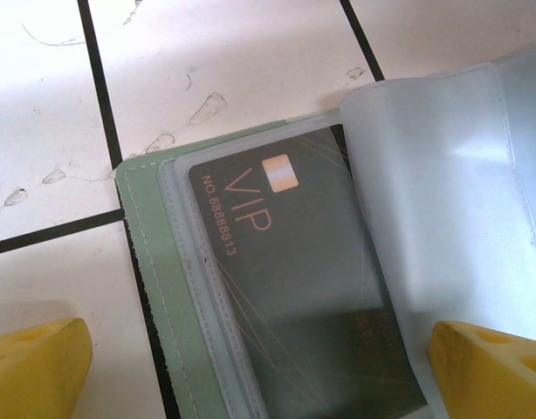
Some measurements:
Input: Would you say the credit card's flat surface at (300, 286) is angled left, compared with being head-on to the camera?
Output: No.
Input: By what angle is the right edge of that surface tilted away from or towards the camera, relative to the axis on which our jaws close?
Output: 6 degrees away.
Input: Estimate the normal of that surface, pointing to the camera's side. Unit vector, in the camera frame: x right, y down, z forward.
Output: (0.13, -0.24, -0.96)
